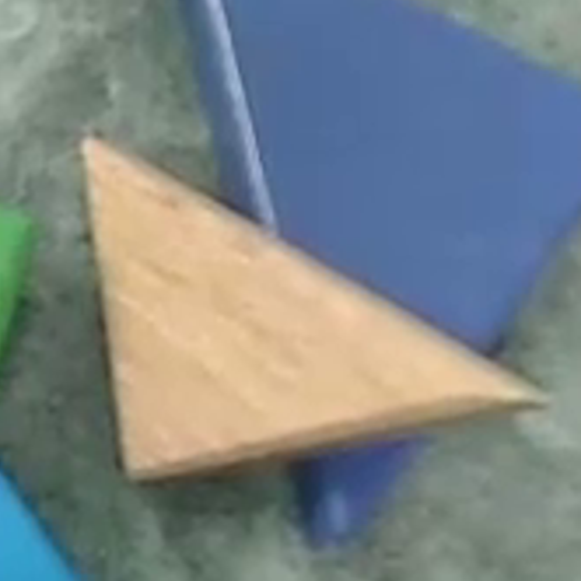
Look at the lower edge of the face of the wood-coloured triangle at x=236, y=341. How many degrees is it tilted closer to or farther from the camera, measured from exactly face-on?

8° closer to the camera

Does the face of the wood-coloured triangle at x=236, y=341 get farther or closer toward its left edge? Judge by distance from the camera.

Farther

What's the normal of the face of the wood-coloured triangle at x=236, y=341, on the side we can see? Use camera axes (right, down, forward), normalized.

[-0.37, -0.15, -0.92]

